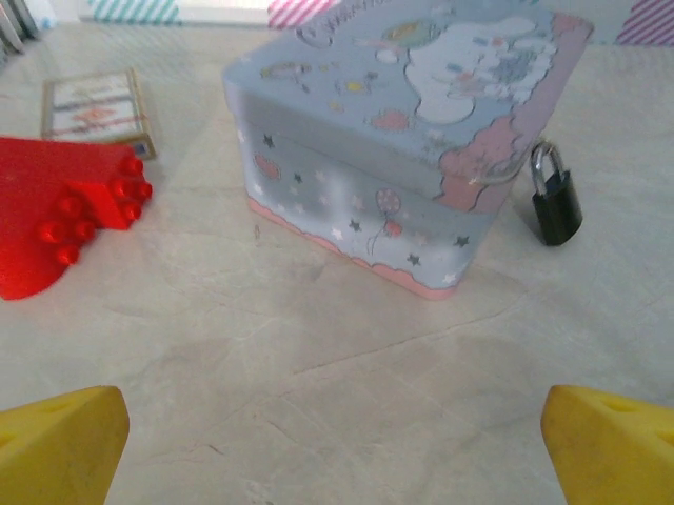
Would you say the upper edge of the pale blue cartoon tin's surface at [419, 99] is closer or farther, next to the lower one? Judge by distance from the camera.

farther

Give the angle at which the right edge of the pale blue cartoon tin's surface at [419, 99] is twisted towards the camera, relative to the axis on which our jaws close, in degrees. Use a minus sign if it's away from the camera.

-3

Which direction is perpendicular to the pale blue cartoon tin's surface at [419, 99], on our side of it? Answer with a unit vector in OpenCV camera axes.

x=0.05, y=-0.64, z=-0.77

